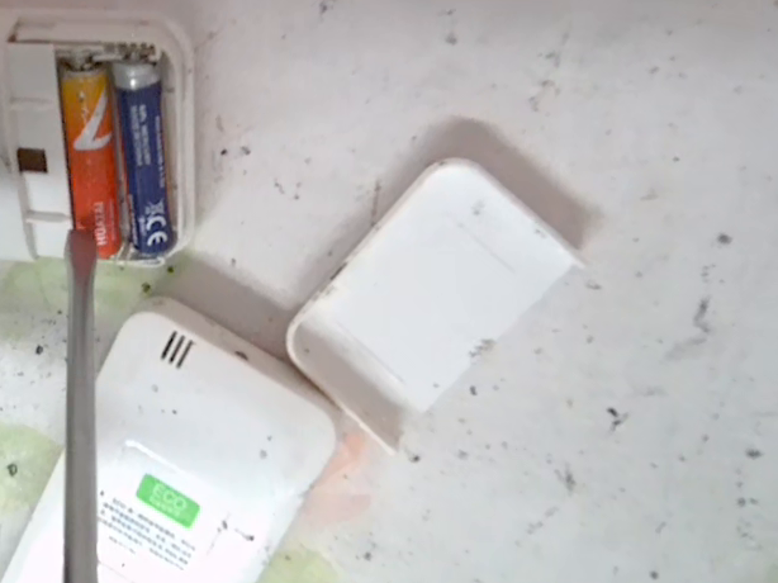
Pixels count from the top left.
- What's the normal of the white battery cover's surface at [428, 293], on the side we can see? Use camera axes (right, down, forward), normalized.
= x=0.07, y=0.23, z=-0.97
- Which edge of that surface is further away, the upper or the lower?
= The lower edge
